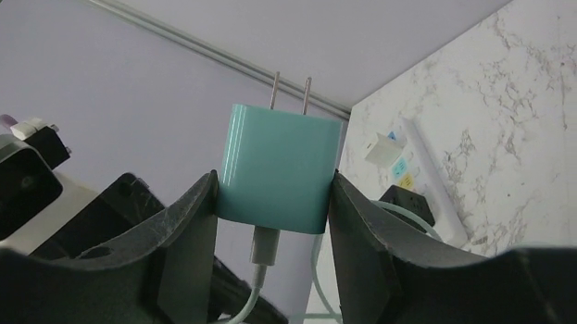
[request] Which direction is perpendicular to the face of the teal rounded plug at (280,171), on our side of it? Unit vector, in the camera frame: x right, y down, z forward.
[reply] x=0.04, y=0.05, z=-1.00
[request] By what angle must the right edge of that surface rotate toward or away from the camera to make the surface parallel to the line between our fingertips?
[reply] Turn it toward the camera by 1 degree
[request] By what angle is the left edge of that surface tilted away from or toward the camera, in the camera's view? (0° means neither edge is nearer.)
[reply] Toward by 1 degree
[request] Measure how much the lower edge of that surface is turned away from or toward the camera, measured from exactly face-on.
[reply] Away by 4 degrees
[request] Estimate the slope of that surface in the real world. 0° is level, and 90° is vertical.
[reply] 77 degrees
